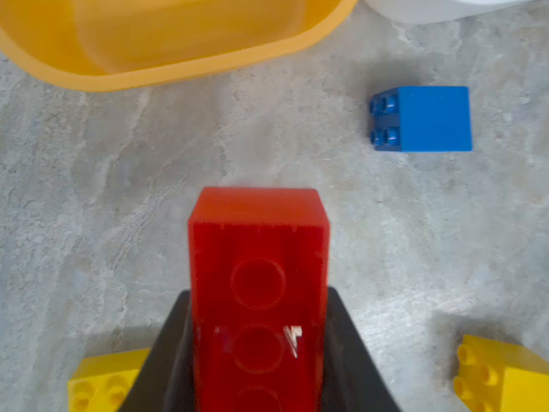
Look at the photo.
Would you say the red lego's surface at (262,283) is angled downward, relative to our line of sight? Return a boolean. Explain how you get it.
Normal (right, down, forward): x=0.03, y=0.38, z=-0.92
Result: true

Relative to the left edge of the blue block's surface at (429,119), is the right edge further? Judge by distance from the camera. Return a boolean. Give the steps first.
Normal (right, down, forward): x=0.13, y=0.15, z=-0.98
Result: true

